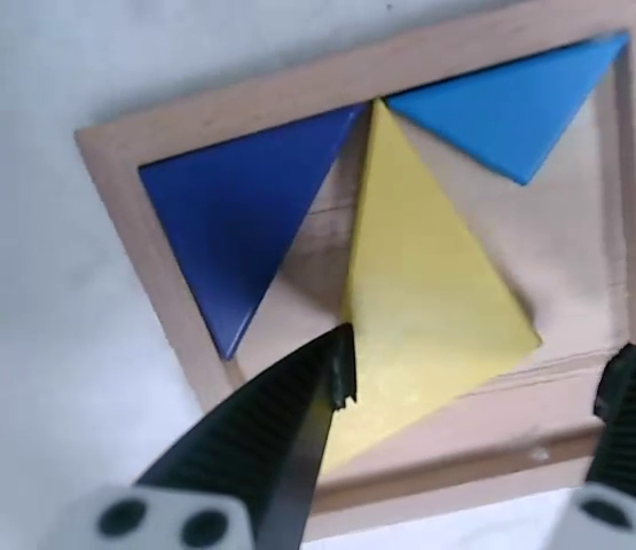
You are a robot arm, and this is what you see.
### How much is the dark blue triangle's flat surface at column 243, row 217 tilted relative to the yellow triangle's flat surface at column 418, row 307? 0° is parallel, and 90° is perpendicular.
1°

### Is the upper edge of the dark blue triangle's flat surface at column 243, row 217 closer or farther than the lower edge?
Closer

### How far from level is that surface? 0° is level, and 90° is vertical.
1°

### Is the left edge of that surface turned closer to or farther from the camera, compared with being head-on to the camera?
Farther

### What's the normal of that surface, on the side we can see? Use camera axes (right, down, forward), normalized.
(-0.07, 0.36, -0.93)

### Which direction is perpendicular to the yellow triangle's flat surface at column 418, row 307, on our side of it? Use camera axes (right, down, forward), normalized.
(-0.08, 0.38, -0.92)

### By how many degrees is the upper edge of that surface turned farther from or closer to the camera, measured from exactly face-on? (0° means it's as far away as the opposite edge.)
26° closer

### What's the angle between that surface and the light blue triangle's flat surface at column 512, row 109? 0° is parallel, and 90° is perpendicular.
4°

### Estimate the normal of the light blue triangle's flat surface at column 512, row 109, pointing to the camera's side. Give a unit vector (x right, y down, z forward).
(-0.13, 0.33, -0.94)

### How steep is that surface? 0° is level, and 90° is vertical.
3°

